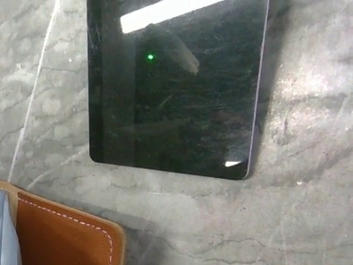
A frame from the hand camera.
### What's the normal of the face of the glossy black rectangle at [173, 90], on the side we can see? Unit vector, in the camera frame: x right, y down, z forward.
x=-0.47, y=0.08, z=-0.88

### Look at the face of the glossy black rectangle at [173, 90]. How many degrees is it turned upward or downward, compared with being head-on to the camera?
Downward by 1 degree

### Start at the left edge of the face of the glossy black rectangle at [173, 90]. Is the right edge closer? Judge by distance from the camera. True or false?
True

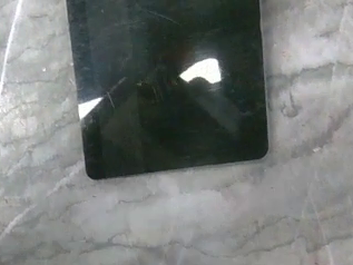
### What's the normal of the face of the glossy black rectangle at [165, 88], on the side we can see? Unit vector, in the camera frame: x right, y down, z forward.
x=-0.27, y=-0.08, z=-0.96

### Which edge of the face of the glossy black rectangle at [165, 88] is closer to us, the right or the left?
The right edge

